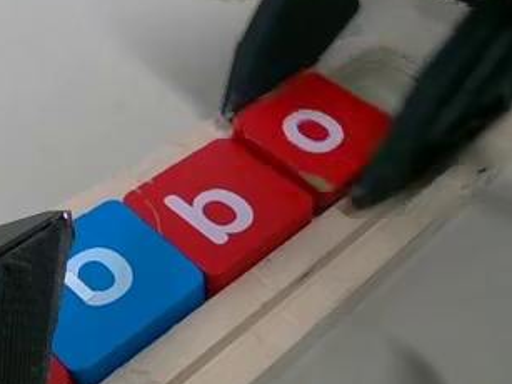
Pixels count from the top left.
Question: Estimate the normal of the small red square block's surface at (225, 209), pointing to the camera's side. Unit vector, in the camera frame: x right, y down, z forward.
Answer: x=0.05, y=-0.69, z=-0.72

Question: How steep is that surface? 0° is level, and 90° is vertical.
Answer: 2 degrees

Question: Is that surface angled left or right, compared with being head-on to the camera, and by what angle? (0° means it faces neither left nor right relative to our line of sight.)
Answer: 2 degrees right

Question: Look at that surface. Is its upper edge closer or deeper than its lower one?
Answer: deeper

